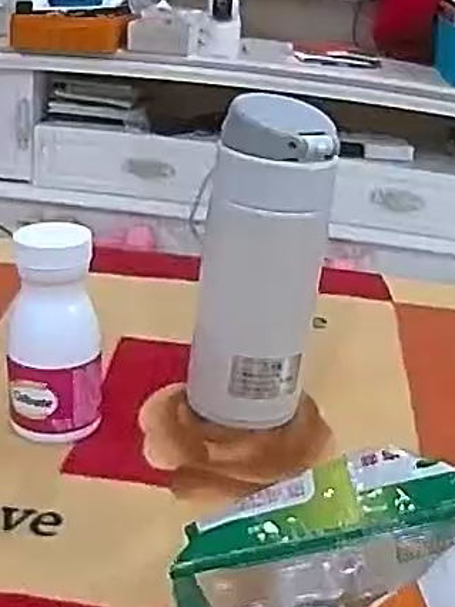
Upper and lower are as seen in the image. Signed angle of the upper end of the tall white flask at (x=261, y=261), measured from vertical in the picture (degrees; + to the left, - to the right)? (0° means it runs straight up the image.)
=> -8
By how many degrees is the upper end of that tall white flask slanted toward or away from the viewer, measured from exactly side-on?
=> 21° toward
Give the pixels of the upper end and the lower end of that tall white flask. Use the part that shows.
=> (x=283, y=95) and (x=239, y=428)
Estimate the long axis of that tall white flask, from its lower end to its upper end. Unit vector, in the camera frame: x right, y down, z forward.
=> [0.11, -0.91, -0.40]
